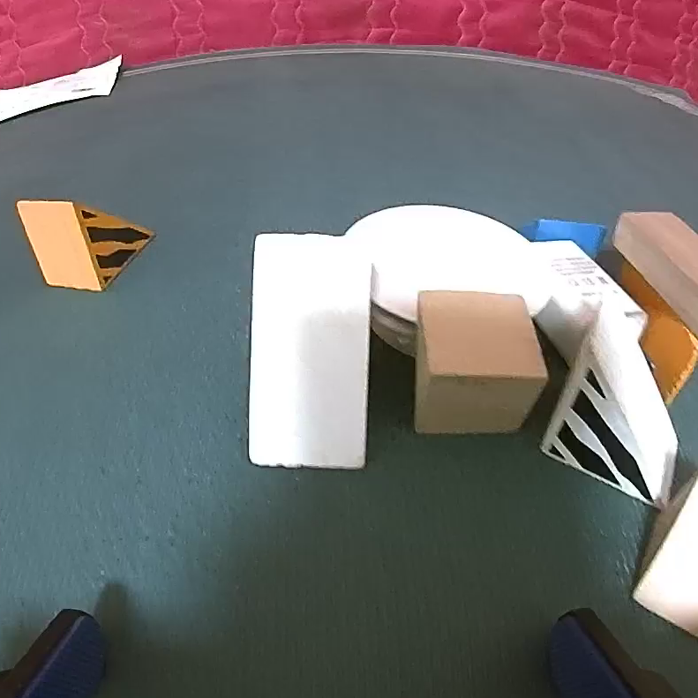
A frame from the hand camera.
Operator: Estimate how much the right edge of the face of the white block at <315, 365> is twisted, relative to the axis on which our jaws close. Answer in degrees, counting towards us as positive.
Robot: 2
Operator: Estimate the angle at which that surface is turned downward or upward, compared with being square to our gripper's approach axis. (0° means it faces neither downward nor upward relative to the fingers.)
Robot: Upward by 3 degrees
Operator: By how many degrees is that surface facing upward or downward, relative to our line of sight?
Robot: Downward by 3 degrees
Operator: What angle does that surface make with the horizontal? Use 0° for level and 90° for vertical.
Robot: 48 degrees
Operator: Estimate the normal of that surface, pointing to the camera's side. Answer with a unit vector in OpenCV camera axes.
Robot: (0.01, 0.02, -1.00)
